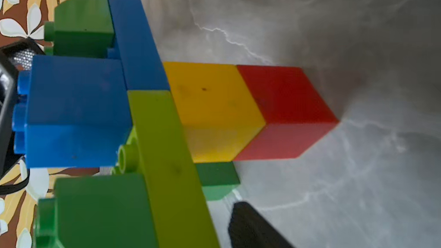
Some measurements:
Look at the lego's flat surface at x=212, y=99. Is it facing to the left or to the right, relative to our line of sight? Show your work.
Normal (right, down, forward): x=0.43, y=-0.52, z=-0.73
Result: to the right

